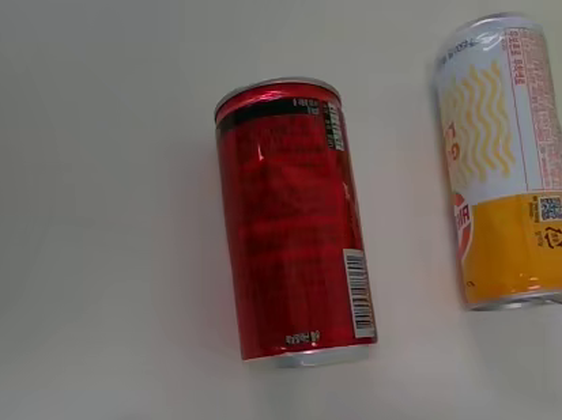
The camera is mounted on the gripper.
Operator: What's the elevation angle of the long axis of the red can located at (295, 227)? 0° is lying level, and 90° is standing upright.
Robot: 1°
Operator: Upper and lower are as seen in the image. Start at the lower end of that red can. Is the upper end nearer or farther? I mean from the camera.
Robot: Farther
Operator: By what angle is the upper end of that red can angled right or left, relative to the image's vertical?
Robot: 7° left
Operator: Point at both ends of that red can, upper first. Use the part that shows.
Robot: (278, 79) and (310, 365)
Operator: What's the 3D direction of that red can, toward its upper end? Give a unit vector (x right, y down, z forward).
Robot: x=-0.10, y=-0.95, z=0.28
